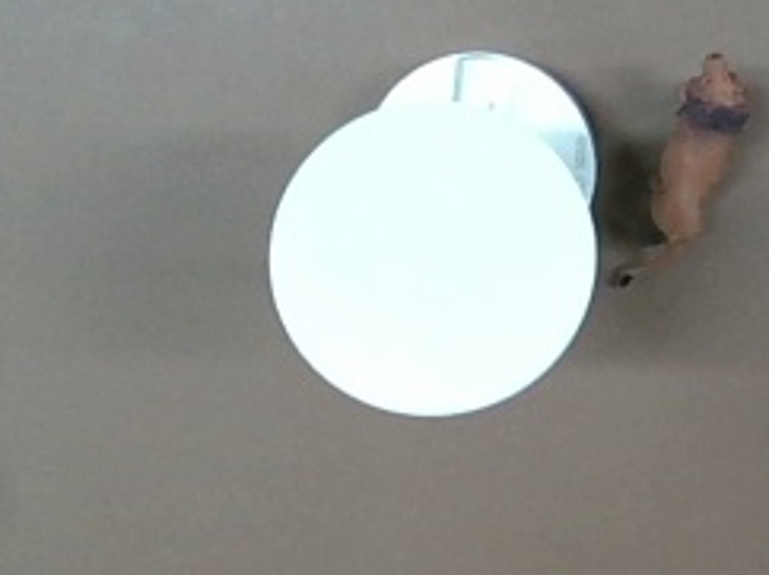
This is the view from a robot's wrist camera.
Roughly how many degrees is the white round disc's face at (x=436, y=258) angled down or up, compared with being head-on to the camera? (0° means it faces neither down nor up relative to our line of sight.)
8 degrees up.
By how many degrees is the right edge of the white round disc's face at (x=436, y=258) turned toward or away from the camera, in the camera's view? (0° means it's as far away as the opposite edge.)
4 degrees toward.
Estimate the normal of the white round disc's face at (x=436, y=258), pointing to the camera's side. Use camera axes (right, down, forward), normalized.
[-0.11, -0.12, -0.99]
